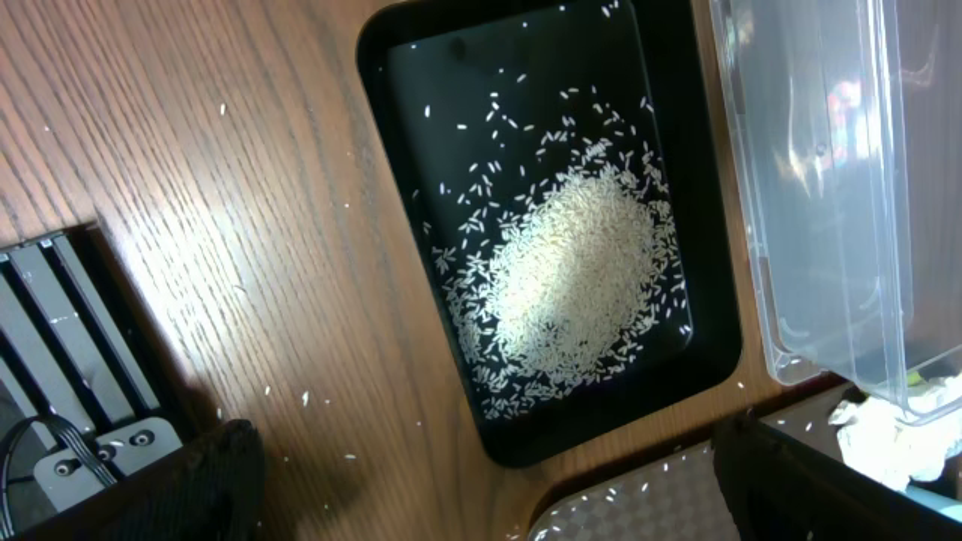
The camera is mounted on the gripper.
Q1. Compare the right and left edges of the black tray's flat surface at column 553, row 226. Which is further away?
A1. right

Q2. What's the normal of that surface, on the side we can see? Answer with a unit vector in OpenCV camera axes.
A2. [0.22, 0.20, -0.95]

